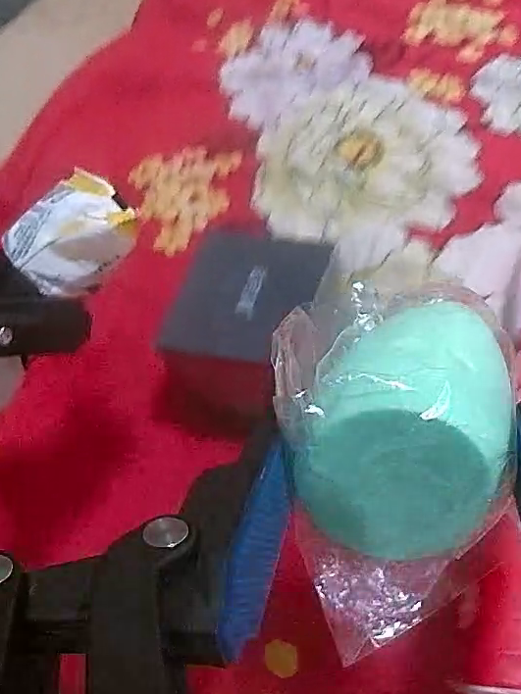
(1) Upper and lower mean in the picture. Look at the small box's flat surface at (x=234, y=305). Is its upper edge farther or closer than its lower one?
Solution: farther
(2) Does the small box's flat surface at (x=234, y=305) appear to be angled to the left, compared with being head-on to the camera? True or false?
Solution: true
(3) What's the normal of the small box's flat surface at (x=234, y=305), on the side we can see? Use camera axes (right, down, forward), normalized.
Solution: [-0.27, -0.54, -0.80]
